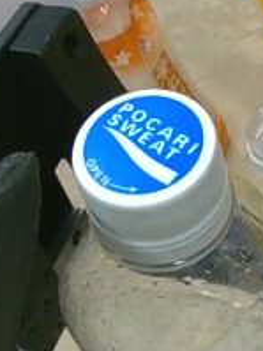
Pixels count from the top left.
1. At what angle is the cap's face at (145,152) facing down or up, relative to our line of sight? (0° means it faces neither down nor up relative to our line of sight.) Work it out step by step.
Normal (right, down, forward): x=-0.20, y=-0.53, z=-0.83
Result: up by 34°
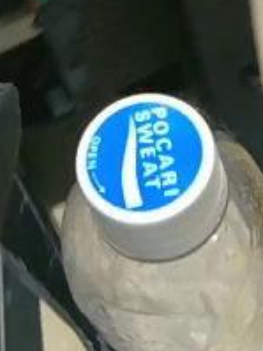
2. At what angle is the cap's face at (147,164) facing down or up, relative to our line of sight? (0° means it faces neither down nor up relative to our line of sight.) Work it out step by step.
Normal (right, down, forward): x=-0.20, y=-0.32, z=-0.93
Result: up by 20°
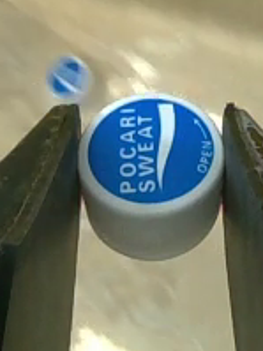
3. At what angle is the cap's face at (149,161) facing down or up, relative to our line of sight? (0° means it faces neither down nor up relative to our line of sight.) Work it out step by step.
Normal (right, down, forward): x=-0.07, y=-0.53, z=-0.84
Result: up by 33°
